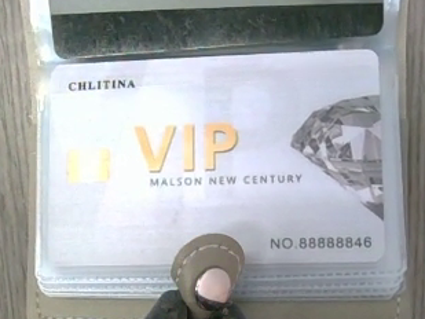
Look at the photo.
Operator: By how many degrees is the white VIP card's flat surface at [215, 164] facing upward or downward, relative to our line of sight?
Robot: upward by 6 degrees
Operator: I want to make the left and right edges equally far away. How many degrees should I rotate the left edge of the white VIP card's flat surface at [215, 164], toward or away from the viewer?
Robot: turn it toward the viewer by 6 degrees
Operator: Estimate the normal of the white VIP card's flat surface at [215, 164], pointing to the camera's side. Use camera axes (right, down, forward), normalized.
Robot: (-0.11, -0.11, -0.99)
